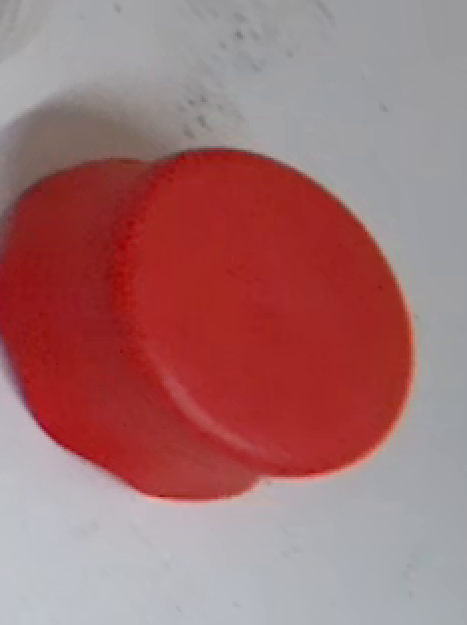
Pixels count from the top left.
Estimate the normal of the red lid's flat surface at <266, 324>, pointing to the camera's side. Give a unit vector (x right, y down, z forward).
[0.69, -0.17, -0.70]
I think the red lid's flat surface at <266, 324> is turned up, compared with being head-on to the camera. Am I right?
Yep
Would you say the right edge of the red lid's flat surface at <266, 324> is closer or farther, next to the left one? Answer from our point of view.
Farther
